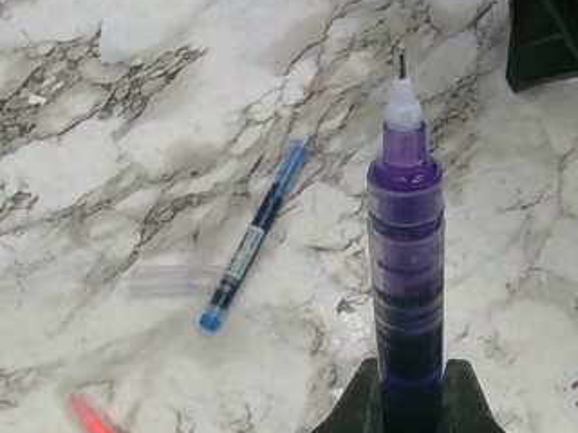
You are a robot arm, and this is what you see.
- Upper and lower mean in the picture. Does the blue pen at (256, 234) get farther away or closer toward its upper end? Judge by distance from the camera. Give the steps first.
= Ends: upper (305, 141); lower (206, 329)
Axis, lower to upper (right, down, forward): (0.42, -0.82, 0.39)
Result: farther away
